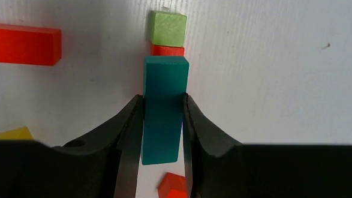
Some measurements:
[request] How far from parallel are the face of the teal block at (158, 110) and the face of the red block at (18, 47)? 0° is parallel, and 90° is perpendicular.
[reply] 3 degrees
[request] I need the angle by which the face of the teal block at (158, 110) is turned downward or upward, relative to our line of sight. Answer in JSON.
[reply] {"direction": "down", "degrees": 29}
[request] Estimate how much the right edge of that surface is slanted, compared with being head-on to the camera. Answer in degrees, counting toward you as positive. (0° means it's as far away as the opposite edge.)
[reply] -9
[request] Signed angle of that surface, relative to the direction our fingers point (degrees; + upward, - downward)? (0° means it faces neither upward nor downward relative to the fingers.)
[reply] 30
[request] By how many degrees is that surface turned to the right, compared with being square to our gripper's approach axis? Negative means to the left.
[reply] 14
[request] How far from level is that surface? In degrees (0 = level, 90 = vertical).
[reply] 2 degrees
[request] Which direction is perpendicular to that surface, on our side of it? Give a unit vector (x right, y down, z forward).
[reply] (0.21, 0.44, -0.88)
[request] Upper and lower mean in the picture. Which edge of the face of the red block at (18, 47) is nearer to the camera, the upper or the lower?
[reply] upper
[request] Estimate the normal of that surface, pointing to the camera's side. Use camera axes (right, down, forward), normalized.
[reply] (0.21, 0.38, -0.90)
